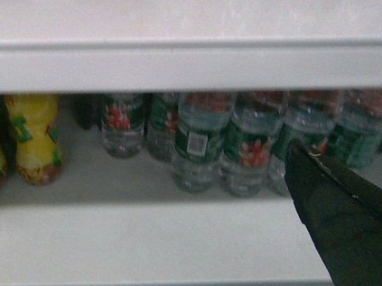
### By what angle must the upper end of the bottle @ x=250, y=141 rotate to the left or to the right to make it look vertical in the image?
turn it to the left by 15°

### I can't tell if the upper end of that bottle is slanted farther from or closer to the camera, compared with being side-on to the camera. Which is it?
closer to the camera

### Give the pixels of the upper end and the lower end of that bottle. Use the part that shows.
x=264, y=88 and x=236, y=195

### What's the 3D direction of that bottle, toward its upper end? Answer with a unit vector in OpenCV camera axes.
[0.13, -0.77, -0.63]

